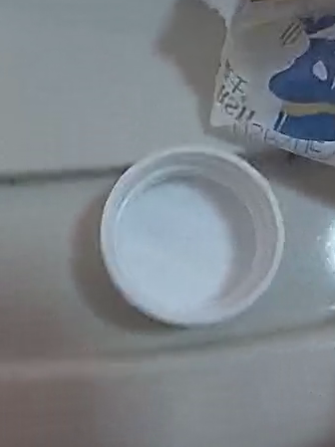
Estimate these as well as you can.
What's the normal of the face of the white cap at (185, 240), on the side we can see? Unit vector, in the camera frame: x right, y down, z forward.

(0.06, -0.11, -0.99)

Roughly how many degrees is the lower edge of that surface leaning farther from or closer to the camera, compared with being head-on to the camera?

Closer to the camera by 5 degrees.

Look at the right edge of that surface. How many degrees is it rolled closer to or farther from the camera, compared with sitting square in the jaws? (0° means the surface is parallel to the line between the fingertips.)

Farther from the camera by 2 degrees.

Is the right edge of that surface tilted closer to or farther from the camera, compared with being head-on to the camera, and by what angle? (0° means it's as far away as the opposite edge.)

Farther from the camera by 5 degrees.

